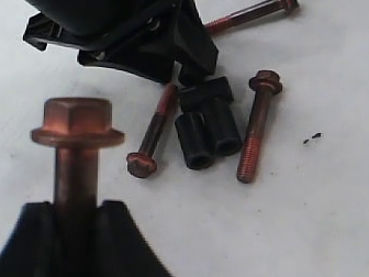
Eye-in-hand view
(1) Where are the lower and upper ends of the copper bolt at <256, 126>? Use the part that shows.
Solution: <244, 183> and <269, 70>
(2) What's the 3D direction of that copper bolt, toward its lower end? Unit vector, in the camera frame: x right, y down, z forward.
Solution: x=-0.25, y=0.87, z=-0.43
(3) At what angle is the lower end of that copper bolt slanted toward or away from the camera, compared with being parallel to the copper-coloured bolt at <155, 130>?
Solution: away by 8 degrees
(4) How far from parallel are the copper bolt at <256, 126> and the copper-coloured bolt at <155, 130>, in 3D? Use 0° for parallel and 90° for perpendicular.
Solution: 8 degrees
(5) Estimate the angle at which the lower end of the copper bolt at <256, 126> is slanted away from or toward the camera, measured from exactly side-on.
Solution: toward by 29 degrees
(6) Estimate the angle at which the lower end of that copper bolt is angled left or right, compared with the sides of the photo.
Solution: left by 13 degrees
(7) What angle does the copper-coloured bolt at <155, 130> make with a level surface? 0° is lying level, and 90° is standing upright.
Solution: 6 degrees
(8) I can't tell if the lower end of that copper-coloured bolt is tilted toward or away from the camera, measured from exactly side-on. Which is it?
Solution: toward
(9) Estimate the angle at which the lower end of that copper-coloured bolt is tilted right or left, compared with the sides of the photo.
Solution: left by 23 degrees
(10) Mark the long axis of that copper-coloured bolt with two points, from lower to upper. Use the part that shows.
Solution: <135, 177> and <175, 85>
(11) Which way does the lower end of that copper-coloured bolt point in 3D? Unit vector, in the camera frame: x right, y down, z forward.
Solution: x=-0.31, y=0.79, z=-0.54
